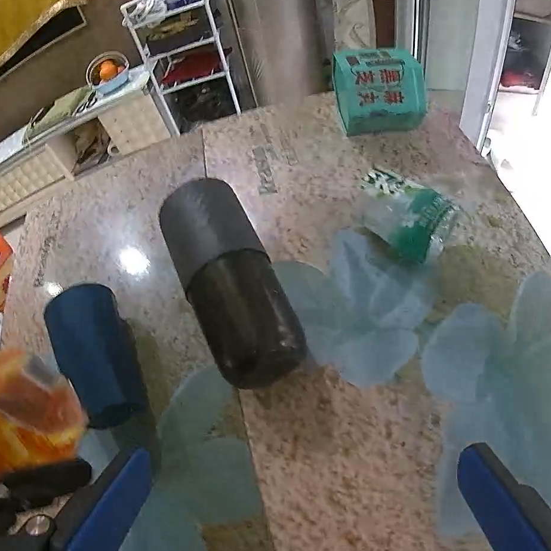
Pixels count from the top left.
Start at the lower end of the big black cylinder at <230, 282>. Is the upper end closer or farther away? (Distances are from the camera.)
Farther away
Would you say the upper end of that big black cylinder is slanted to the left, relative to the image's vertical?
Yes
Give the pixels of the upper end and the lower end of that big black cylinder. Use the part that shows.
<191, 180> and <272, 384>
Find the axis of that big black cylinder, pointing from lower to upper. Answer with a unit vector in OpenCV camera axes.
(-0.38, -0.81, 0.44)
